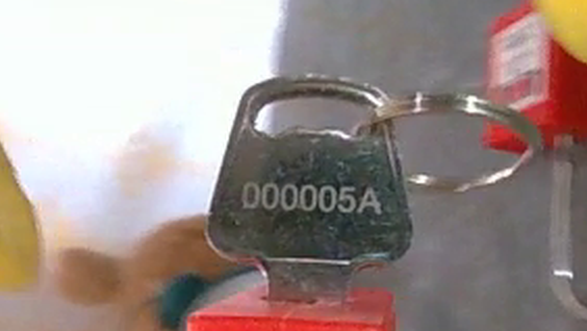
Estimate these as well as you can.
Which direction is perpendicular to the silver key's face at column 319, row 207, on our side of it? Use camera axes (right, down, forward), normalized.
(-0.04, -0.17, -0.98)

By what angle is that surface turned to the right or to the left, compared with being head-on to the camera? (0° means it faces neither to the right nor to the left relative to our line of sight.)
1° to the left

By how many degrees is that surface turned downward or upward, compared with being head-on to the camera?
7° upward

